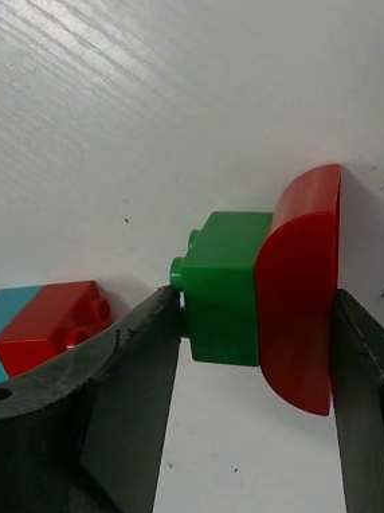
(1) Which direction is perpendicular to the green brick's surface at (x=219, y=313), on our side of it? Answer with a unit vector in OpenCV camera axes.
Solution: x=-0.30, y=0.50, z=-0.81
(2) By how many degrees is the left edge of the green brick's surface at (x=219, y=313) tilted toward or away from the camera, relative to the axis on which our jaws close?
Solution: away by 10°
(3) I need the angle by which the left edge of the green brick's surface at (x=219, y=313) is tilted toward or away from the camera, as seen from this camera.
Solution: away by 19°
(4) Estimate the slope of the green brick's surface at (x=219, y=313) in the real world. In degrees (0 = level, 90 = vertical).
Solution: 3°
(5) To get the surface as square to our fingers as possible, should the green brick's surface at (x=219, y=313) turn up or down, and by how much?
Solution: turn it down by 22°
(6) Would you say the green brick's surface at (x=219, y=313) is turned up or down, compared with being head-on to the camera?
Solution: down
